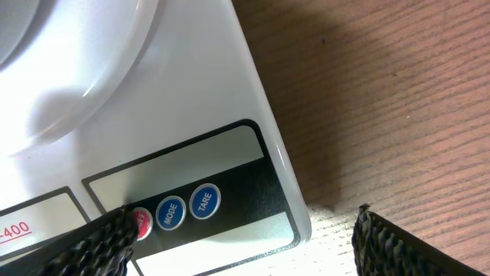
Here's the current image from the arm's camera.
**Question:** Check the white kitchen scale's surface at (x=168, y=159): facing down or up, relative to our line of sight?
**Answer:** down

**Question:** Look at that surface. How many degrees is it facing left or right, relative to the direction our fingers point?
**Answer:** right by 1°

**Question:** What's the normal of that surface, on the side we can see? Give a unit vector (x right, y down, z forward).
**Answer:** x=0.01, y=0.23, z=-0.97

